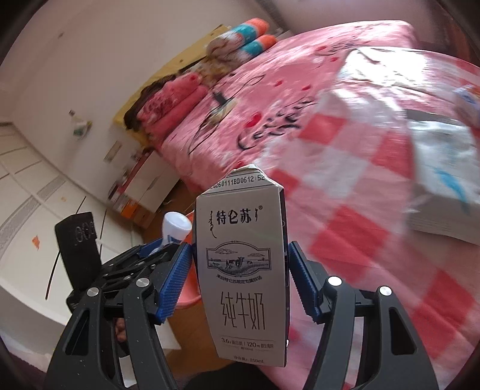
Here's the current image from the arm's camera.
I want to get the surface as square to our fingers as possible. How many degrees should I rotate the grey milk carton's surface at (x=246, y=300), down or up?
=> Turn it 20 degrees down
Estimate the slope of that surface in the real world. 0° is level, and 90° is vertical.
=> 35 degrees
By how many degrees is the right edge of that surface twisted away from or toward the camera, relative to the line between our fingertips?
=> 16 degrees toward the camera
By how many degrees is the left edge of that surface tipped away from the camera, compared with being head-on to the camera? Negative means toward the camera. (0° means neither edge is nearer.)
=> 16
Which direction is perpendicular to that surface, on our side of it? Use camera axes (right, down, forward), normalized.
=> x=-0.29, y=-0.11, z=-0.95
